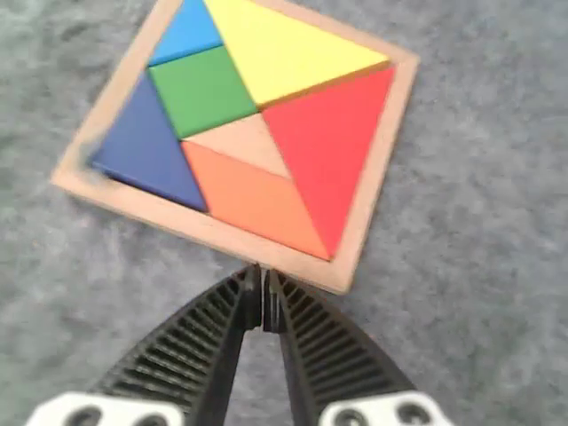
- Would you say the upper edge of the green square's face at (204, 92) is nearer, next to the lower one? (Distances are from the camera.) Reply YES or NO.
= NO
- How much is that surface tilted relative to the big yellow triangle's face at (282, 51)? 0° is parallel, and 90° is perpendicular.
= 1°
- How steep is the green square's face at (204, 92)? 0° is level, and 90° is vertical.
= 3°
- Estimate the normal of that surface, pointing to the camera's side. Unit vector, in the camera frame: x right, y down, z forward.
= (0.10, -0.29, -0.95)
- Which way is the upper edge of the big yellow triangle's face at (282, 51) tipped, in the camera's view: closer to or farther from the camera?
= farther
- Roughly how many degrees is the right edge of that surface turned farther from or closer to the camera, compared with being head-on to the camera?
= 8° farther
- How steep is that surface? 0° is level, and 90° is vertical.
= 2°
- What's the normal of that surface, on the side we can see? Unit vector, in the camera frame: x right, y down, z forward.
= (0.12, -0.29, -0.95)
